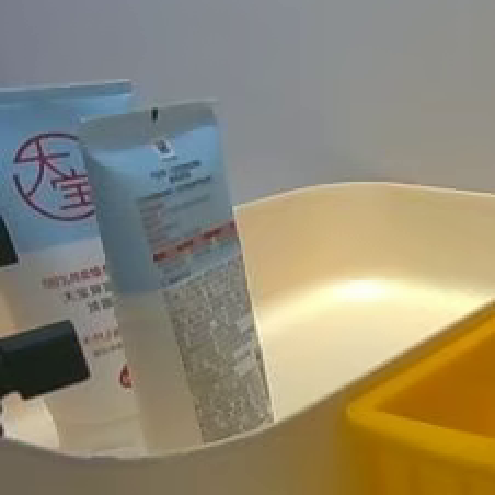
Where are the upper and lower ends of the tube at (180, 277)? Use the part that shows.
(139, 106) and (219, 440)
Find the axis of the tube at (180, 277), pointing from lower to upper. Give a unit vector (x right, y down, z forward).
(-0.16, -0.97, -0.18)
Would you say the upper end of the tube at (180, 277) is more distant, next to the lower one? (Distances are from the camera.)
no
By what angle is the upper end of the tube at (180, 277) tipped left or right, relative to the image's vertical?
left by 13°
